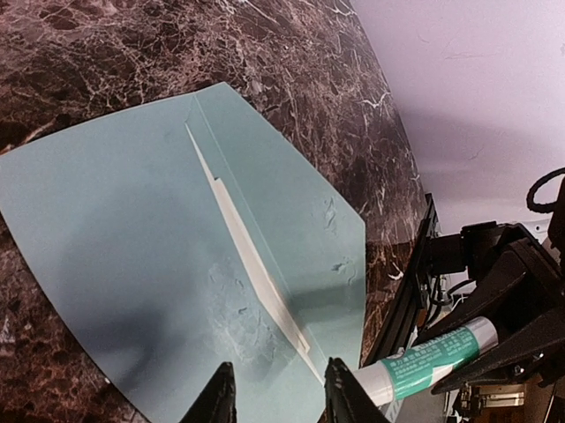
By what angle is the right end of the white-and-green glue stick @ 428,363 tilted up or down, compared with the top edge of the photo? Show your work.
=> Ends: right 494,327; left 359,391
Result: up by 25°
